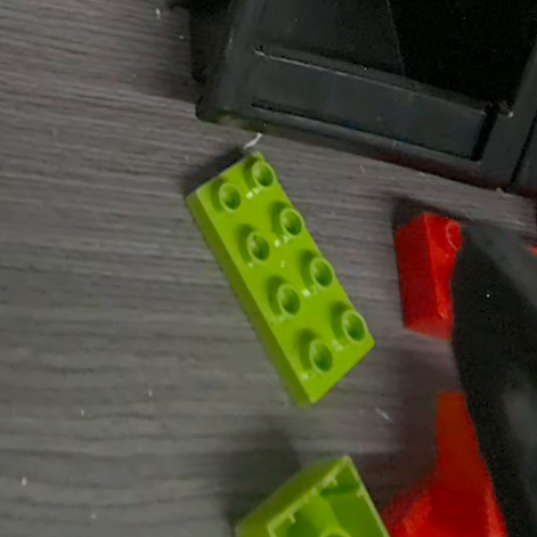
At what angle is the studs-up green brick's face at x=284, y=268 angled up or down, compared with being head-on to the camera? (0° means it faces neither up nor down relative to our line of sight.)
14° up

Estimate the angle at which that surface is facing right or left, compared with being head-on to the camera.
25° right

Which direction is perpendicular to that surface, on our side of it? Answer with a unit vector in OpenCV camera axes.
x=0.39, y=-0.21, z=-0.89

